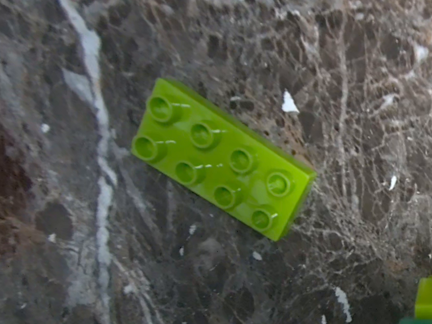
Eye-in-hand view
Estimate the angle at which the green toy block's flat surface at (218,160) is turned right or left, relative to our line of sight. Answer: 33° left
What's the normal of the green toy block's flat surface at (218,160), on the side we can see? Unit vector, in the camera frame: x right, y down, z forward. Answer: [-0.54, 0.11, -0.84]
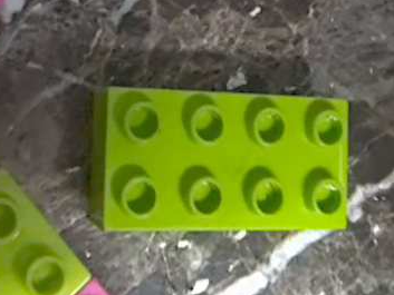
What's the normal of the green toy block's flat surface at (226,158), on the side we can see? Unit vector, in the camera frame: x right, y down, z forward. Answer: [0.31, -0.01, -0.95]
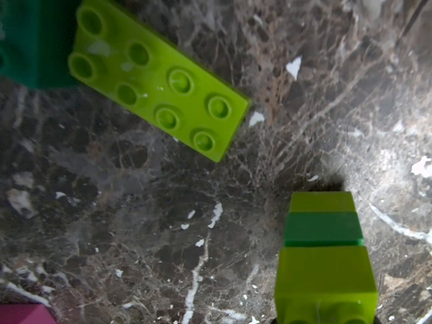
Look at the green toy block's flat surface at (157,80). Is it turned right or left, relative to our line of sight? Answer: Left
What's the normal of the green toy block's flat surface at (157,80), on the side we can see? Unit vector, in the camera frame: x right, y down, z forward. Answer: [-0.31, 0.33, -0.89]
